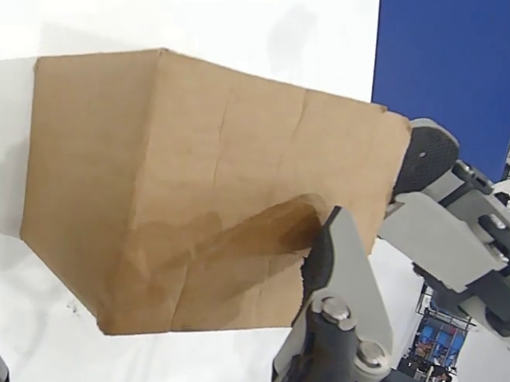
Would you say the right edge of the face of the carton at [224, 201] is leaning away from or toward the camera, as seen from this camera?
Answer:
away
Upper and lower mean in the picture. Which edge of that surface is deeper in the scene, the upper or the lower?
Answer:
lower
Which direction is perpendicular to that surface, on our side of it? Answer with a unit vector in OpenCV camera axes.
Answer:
x=0.63, y=0.27, z=-0.72
